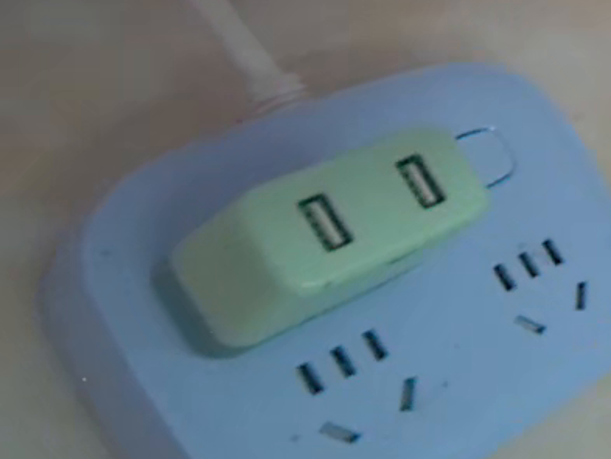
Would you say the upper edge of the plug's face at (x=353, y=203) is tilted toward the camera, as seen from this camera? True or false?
False

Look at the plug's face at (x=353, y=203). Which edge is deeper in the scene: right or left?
Right

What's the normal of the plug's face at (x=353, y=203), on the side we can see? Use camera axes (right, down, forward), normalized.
x=0.26, y=-0.29, z=-0.92

